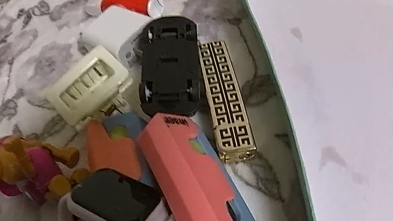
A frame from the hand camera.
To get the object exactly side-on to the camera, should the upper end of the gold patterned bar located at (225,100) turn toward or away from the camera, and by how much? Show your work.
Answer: Ends: upper (208,40); lower (239,161)
Axis, lower to upper (right, down, forward): x=-0.15, y=-0.84, z=0.52
Result: Turn it 34° toward the camera
